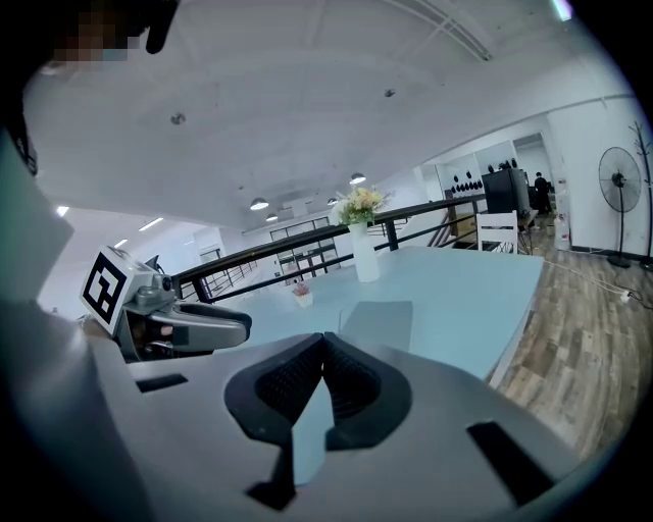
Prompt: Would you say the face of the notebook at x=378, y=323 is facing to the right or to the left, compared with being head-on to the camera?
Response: left

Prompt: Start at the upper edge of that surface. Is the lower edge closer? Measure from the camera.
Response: yep

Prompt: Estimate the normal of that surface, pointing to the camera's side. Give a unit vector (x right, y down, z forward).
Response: x=-0.25, y=-0.95, z=-0.21

